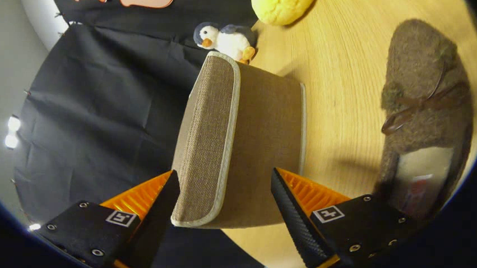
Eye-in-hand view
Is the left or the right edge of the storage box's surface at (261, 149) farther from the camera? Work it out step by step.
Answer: Normal (right, down, forward): [0.49, -0.13, -0.86]
Result: right
